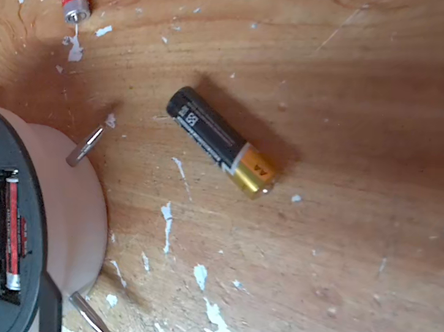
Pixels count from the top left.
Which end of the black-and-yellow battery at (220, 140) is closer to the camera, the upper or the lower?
Lower
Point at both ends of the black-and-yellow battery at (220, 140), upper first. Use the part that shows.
(175, 93) and (268, 191)
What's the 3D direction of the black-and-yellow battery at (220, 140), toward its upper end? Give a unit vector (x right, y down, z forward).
(-0.65, -0.71, 0.26)
